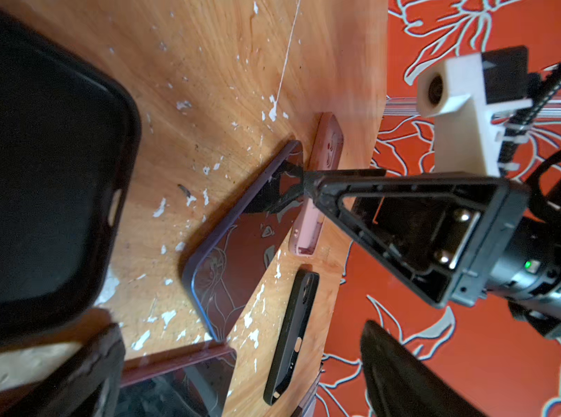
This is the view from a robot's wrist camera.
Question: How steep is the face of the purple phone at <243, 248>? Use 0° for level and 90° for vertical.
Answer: 1 degree

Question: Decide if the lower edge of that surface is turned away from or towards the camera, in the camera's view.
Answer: away from the camera

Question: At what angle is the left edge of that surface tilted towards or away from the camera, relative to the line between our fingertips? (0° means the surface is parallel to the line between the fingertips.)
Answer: 53 degrees towards the camera

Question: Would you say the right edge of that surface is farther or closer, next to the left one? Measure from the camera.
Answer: farther

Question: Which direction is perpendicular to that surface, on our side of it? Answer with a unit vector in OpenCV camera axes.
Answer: x=0.89, y=0.20, z=-0.41

